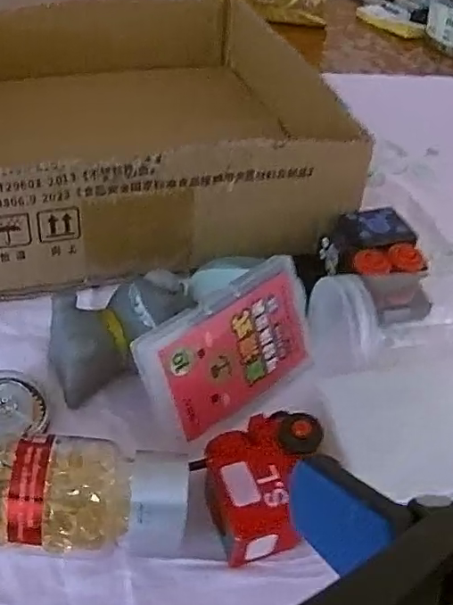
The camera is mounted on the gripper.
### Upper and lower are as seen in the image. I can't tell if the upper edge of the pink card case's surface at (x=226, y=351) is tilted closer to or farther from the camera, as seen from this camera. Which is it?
Closer

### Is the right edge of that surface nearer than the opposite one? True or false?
False

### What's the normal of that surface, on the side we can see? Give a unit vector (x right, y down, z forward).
[0.66, 0.10, -0.75]

